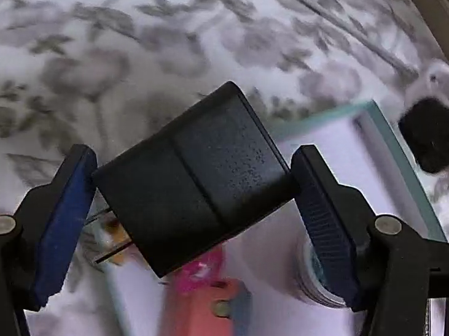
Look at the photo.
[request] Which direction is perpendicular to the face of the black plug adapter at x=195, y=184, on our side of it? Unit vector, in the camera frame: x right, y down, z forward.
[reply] x=0.19, y=0.06, z=-0.98
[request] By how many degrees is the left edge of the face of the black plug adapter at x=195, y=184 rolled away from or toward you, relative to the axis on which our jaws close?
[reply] toward me by 5 deg
